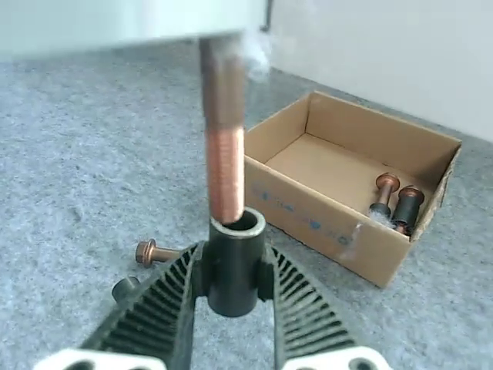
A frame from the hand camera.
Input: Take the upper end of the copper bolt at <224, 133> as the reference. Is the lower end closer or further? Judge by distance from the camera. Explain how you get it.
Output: Ends: lower <227, 223>; upper <220, 35>
Axis, upper to lower (right, down, forward): [-0.01, 0.77, 0.64]
Result: Further.
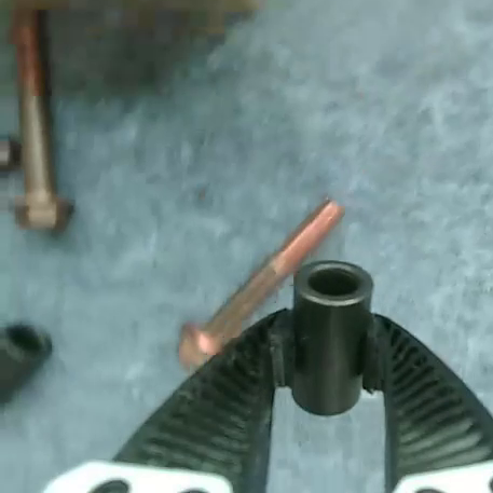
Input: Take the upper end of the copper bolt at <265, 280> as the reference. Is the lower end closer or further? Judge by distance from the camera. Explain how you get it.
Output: Ends: lower <182, 364>; upper <340, 204>
Axis, upper to lower (right, down, forward): [-0.68, 0.71, 0.18]
Result: Further.
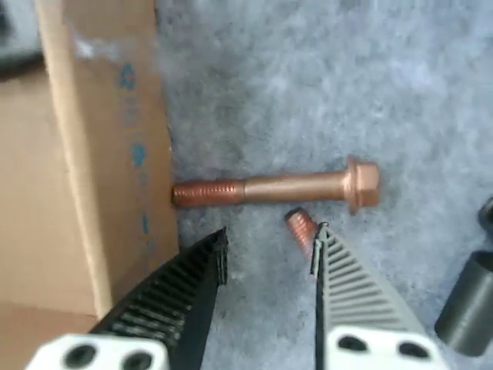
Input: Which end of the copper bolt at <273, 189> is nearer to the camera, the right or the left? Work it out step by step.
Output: Ends: right <380, 182>; left <171, 197>
Axis, left to right (right, down, forward): [0.95, -0.07, -0.31]
Result: The right end.
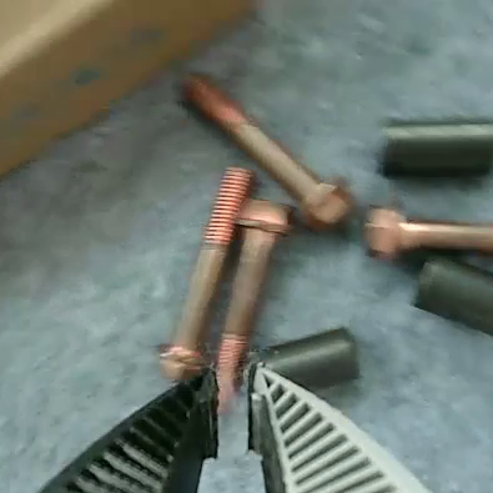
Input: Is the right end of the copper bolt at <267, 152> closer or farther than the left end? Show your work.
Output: Ends: right <342, 221>; left <187, 78>
Axis, left to right (right, down, forward): [0.67, 0.66, -0.33]
Result: Closer.
